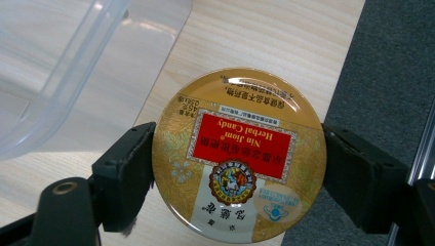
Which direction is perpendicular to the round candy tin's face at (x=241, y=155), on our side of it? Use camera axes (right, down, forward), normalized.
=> [0.00, -0.08, -1.00]
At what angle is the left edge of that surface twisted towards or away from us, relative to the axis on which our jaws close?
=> away from us by 1°
